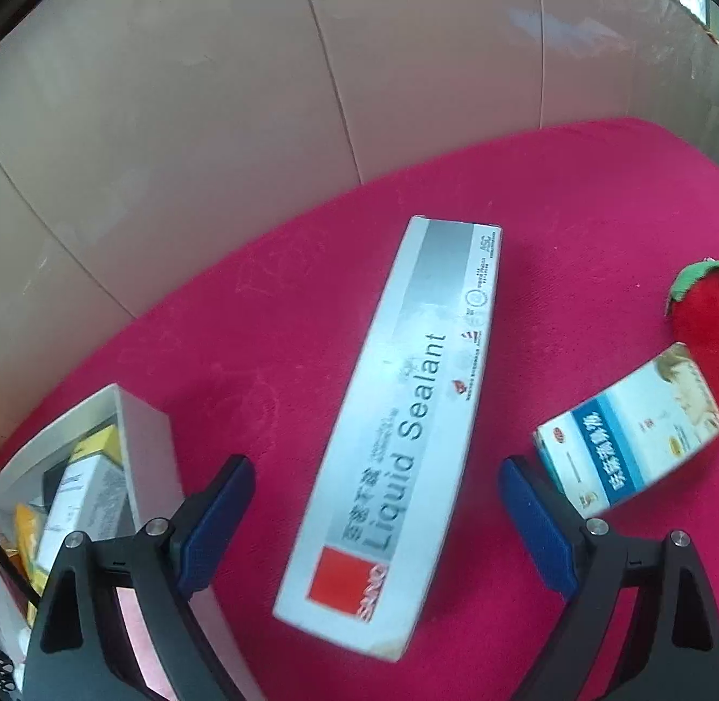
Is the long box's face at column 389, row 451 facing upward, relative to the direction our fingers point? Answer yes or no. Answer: yes
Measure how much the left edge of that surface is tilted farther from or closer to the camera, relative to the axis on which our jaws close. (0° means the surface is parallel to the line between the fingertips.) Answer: farther by 10 degrees
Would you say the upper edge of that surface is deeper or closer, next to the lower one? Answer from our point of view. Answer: deeper
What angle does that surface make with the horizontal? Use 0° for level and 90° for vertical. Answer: 1 degree
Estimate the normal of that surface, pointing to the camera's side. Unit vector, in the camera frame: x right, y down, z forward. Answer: x=-0.20, y=-0.47, z=-0.86
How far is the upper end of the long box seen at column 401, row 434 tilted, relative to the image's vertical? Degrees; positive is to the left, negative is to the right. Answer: -17
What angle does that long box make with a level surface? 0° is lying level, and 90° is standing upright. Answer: 0 degrees
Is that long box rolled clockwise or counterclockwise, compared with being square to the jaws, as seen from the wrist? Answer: CW
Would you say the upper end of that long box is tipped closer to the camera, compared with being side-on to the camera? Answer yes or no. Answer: no
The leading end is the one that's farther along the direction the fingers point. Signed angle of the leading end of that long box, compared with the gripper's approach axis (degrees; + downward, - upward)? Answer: -52
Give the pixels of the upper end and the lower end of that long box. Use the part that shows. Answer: column 458, row 216 and column 331, row 645
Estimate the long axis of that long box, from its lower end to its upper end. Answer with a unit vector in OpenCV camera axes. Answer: x=0.31, y=-0.86, z=0.40
